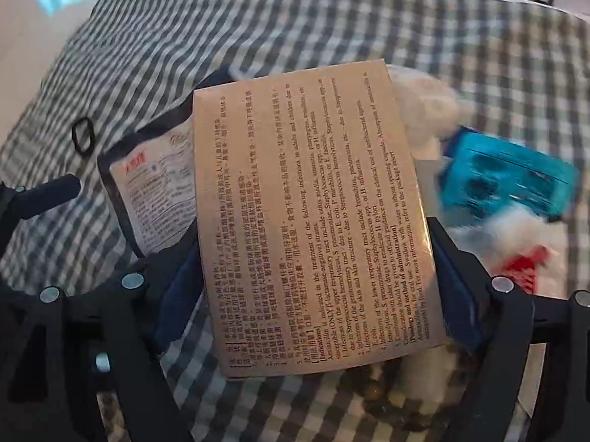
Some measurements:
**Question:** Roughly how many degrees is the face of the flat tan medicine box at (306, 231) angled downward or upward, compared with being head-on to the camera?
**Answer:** 3 degrees up

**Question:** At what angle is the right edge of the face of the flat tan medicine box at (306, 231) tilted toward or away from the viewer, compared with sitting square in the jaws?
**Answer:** 1 degree toward

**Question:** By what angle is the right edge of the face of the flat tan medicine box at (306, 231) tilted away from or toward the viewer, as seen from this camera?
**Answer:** 3 degrees toward

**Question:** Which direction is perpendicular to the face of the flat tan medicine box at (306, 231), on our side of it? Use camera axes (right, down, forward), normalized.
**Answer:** (-0.08, -0.08, -0.99)

